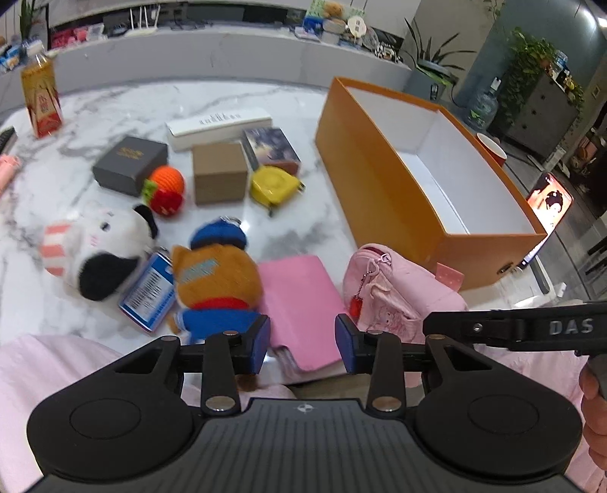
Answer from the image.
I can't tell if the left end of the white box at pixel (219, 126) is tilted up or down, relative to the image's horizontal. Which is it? down
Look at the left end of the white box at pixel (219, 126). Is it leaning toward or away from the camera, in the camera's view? toward
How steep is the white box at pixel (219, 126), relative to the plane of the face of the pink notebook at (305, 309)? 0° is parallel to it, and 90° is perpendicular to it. 1°
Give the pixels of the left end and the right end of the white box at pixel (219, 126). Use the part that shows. (168, 141) and (271, 115)
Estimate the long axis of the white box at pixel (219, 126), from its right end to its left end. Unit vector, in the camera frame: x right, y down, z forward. (-0.80, 0.39, -0.46)
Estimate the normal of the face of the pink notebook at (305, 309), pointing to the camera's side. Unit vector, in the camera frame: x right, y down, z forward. (0.20, -0.57, -0.79)
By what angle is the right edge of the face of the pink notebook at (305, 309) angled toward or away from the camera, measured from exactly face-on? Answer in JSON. {"direction": "away", "degrees": 13}
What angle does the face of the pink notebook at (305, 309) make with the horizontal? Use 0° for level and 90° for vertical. 2°
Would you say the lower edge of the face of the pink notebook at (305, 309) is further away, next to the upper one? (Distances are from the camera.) no
